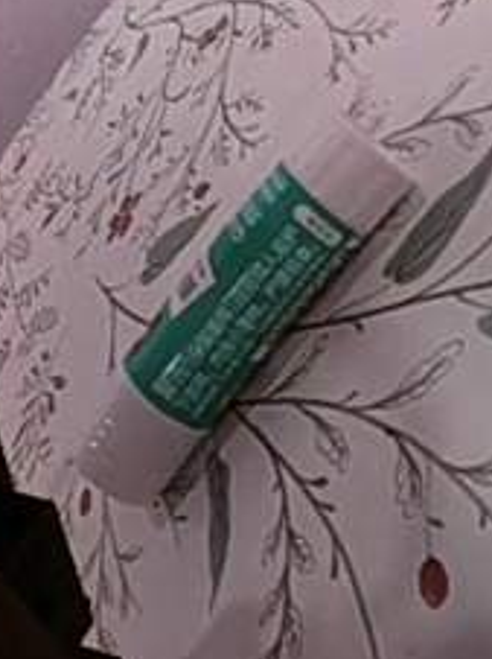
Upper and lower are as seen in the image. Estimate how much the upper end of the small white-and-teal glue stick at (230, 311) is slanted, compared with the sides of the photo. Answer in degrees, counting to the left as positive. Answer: -36
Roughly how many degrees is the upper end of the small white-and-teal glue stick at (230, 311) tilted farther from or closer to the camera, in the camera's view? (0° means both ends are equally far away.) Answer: closer to the camera by 15°
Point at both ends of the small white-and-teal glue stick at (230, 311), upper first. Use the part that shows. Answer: (366, 140) and (107, 492)
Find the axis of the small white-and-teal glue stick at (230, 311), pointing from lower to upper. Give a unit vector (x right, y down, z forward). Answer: [0.59, -0.76, -0.26]
